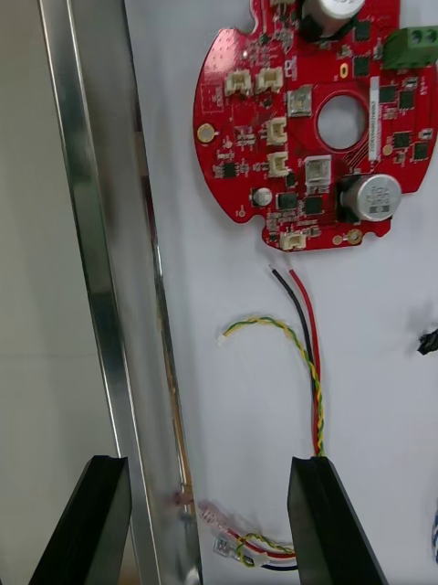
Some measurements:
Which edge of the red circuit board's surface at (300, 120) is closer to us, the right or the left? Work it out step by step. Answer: Normal (right, down, forward): [0.10, 0.27, -0.96]
Result: left
